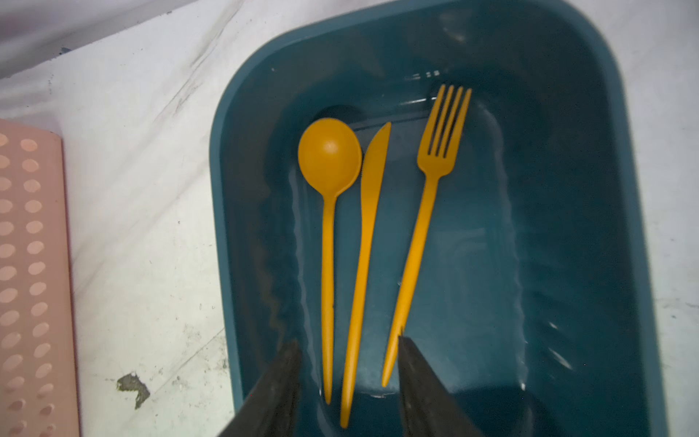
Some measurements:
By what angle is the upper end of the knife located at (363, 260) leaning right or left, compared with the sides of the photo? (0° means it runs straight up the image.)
7 degrees right

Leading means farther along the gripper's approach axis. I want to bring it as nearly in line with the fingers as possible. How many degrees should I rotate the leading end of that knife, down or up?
Turn it 64 degrees down

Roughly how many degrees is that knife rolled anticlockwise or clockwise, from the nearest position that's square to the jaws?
8 degrees clockwise

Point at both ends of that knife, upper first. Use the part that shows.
(379, 121) and (344, 428)

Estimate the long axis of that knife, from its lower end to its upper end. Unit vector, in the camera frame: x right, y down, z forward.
[0.12, -0.99, -0.03]

